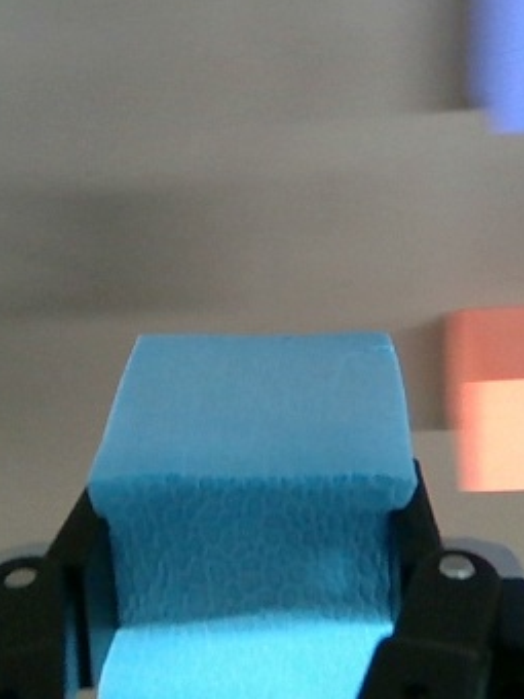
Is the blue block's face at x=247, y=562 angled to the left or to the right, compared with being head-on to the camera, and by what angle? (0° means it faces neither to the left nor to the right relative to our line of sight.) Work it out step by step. Normal (right, down, forward): x=-0.09, y=0.21, z=-0.97
Result: 6° to the left
